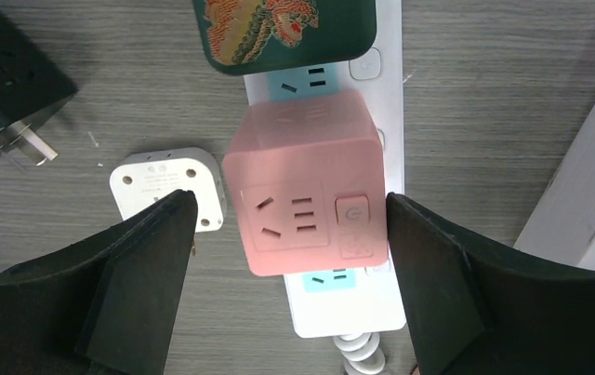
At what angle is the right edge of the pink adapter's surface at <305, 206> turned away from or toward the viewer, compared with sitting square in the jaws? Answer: toward by 2 deg
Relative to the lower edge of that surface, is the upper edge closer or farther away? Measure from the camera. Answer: closer
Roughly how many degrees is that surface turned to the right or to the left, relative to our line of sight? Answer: left by 1 deg
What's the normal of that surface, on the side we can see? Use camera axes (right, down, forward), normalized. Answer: [-0.03, 0.49, -0.87]
